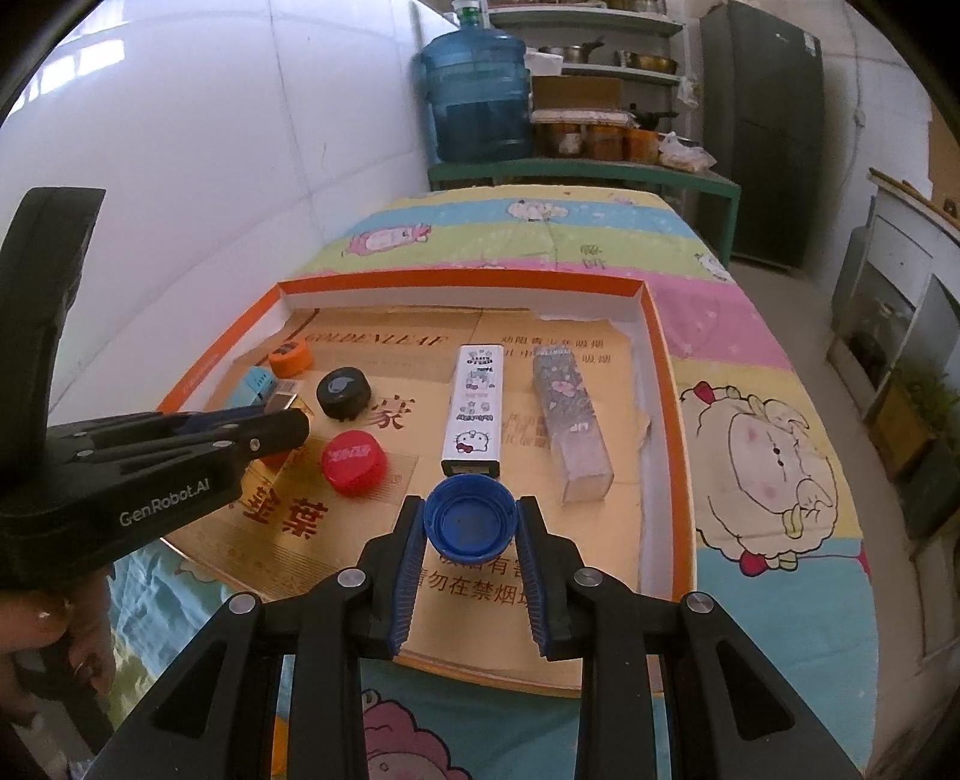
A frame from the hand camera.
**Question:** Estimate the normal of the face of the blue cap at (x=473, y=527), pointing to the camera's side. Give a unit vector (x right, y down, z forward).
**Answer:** [-0.09, -0.50, -0.86]

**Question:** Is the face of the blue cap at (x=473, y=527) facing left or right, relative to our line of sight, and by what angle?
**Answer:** 6° left

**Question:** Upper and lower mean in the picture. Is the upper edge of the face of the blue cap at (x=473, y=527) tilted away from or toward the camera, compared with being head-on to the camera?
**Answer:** away

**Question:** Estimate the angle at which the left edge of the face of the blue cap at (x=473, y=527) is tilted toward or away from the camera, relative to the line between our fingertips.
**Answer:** 6° away

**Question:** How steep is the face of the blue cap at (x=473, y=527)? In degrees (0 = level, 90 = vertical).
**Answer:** 17°

